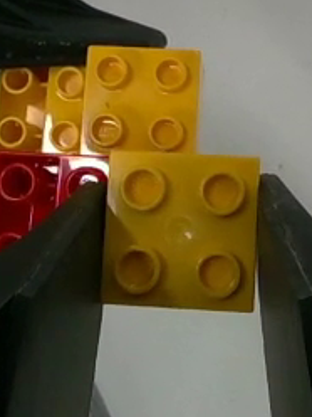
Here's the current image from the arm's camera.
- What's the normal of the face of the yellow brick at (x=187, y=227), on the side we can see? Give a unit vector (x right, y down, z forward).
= [-0.11, -0.10, -0.99]
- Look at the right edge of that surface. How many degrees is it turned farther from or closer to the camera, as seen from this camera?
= 4° closer to the camera.
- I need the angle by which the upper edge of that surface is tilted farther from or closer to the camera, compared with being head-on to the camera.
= 4° farther from the camera.
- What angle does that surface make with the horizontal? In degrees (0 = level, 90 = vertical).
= 31°.
